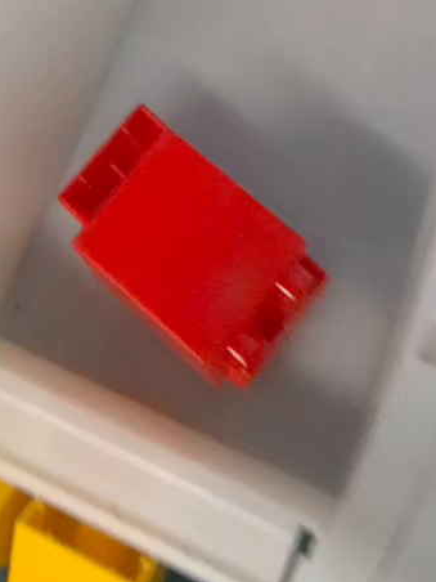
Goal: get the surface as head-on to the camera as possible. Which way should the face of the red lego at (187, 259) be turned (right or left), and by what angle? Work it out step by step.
Normal (right, down, forward): [0.00, -0.21, -0.98]
Result: turn it 2 degrees right
